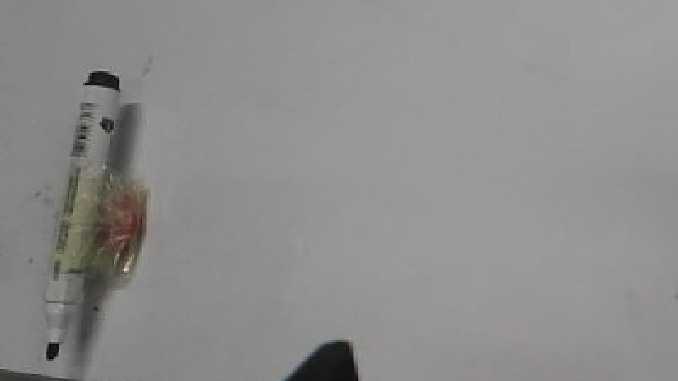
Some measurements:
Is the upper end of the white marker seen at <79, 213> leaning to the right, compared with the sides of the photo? Yep
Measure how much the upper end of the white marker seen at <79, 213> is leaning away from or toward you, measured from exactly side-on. 5 degrees away from me
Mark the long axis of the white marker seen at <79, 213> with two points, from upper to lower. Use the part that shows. <105, 72> and <53, 359>
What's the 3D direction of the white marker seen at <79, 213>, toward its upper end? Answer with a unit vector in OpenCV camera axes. (0.11, -0.98, 0.14)
